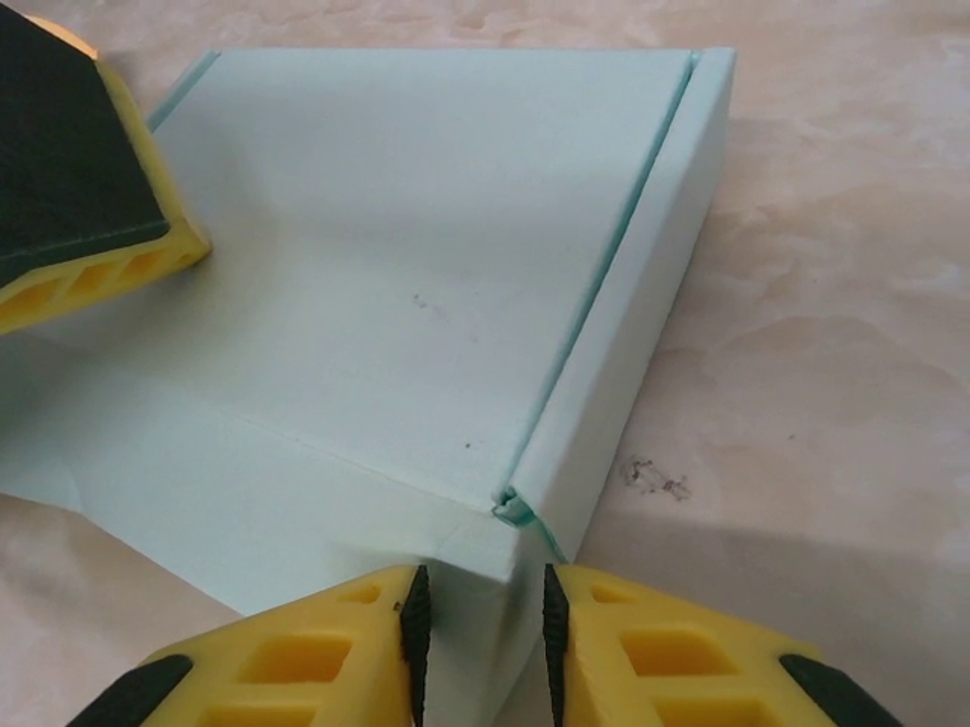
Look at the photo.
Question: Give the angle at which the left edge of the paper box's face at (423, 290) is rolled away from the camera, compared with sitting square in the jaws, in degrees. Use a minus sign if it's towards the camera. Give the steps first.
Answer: Normal (right, down, forward): x=-0.26, y=-0.47, z=-0.84
Line between the fingertips: x=1.00, y=0.00, z=0.00
Result: 15

